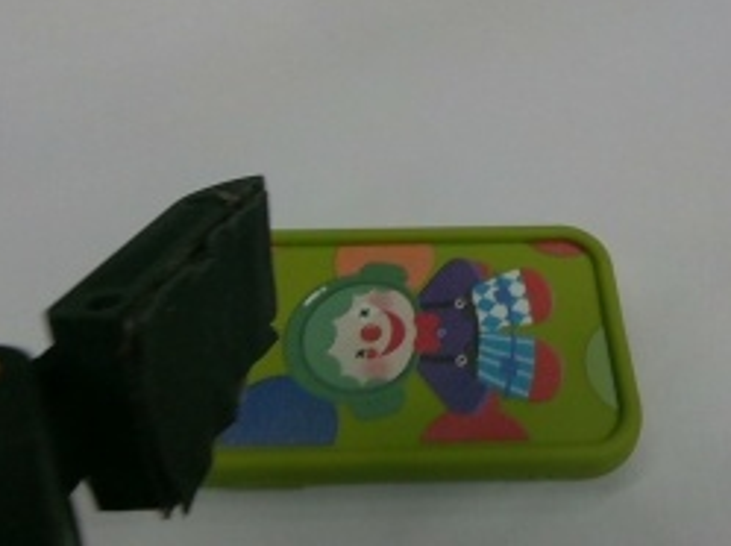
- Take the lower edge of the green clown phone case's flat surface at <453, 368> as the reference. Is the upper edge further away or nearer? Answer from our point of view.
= further away
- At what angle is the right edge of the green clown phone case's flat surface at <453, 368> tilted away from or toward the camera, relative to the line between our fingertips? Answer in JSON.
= {"direction": "away", "degrees": 1}
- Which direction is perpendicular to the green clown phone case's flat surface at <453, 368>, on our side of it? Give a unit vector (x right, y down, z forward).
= (-0.11, -0.53, -0.84)
